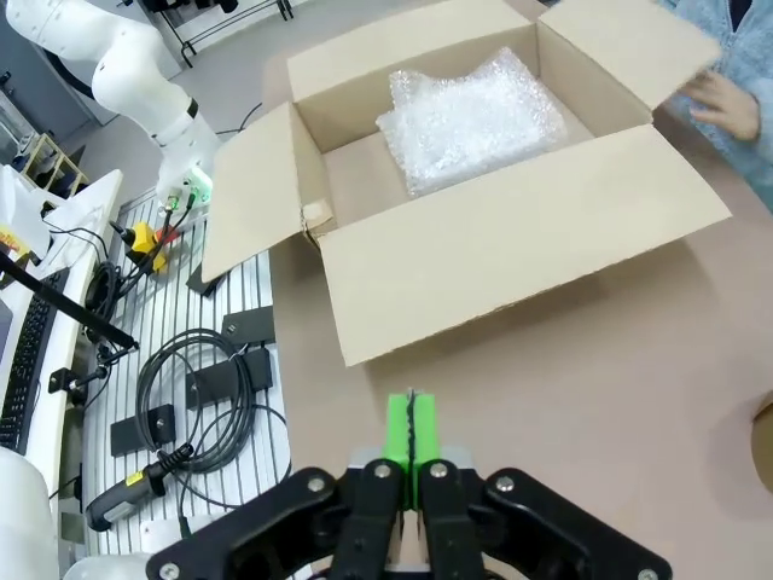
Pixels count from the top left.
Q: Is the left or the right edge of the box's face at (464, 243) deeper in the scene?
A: the left edge
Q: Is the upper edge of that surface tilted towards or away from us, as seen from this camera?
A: away
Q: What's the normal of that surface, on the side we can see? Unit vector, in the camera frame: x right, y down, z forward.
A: x=-0.28, y=-0.50, z=-0.82
